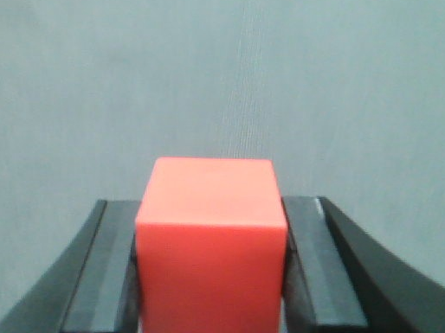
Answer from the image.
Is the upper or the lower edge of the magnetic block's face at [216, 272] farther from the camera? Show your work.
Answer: Normal (right, down, forward): (0.02, 0.46, -0.89)
Result: The lower edge.
